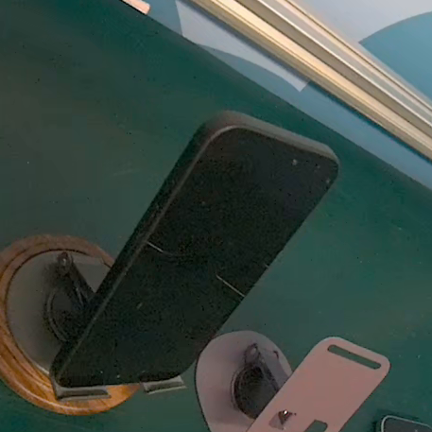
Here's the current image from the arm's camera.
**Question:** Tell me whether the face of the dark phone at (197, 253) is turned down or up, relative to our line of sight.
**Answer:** Down

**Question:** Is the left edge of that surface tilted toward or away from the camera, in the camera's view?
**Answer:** Toward the camera

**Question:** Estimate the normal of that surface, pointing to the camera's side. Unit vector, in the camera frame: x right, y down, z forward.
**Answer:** (0.36, 0.70, -0.62)

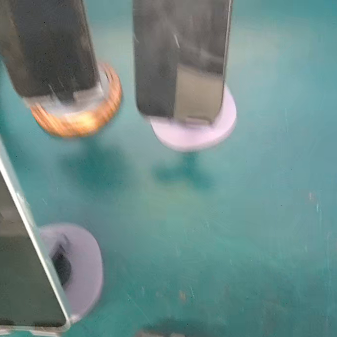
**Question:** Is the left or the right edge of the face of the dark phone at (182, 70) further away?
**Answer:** The left edge

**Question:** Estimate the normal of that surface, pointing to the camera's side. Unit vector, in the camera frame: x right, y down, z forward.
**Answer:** (-0.20, 0.32, -0.93)

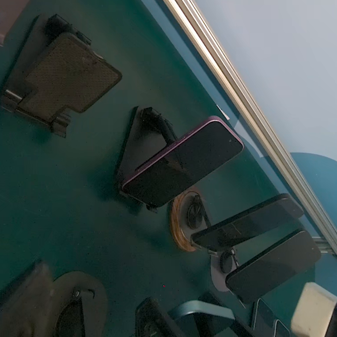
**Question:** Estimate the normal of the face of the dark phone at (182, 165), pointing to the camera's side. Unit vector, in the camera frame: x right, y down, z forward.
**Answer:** (0.12, 0.76, -0.64)

